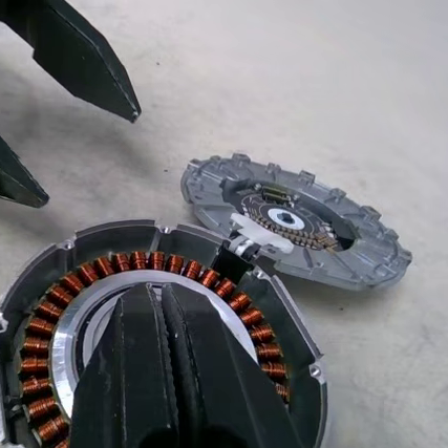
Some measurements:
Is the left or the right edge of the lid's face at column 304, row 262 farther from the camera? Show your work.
Normal (right, down, forward): [0.36, -0.81, -0.46]
Result: right
